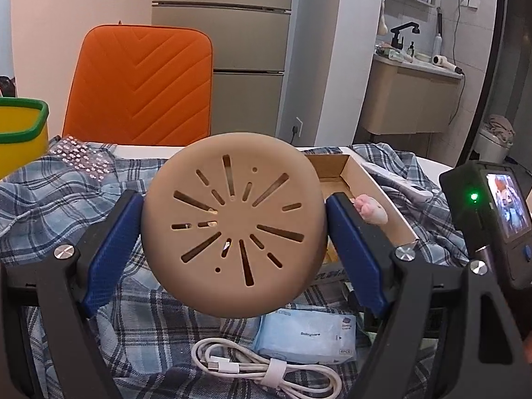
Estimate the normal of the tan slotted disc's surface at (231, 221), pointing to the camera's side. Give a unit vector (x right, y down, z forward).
(0.06, -0.27, -0.96)

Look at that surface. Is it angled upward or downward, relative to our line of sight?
Up

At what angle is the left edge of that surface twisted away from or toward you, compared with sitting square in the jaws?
Away by 4°

